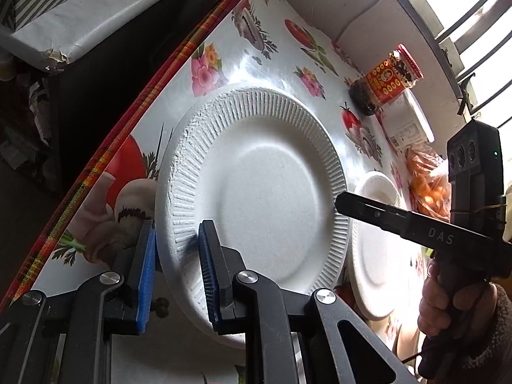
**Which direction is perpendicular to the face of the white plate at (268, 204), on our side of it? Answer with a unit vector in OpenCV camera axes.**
x=0.65, y=-0.12, z=-0.76

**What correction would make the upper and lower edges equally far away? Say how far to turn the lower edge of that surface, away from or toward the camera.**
Turn it 6 degrees away from the camera

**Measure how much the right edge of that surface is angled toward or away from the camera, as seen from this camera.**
43 degrees away from the camera

